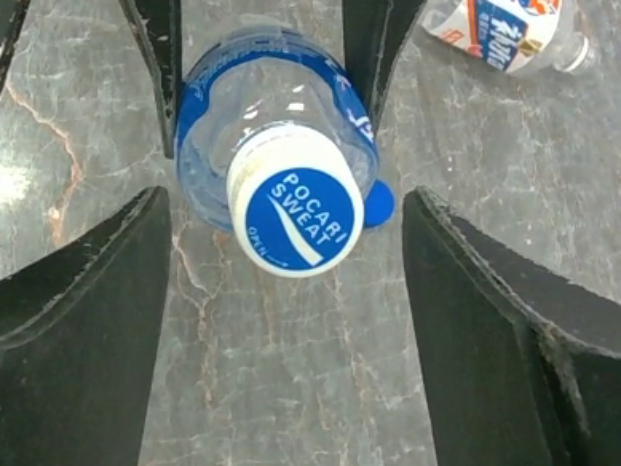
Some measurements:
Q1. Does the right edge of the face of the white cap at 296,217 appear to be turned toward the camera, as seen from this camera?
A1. nope

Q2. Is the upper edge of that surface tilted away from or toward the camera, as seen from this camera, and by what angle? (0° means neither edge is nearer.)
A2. toward the camera by 18°

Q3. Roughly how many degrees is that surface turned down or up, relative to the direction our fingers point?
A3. up by 41°

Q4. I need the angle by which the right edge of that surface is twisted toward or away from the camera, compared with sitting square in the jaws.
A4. away from the camera by 9°

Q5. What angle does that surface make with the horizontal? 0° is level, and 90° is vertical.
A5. 33°

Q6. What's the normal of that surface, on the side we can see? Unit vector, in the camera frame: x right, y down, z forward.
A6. (0.19, 0.32, -0.93)

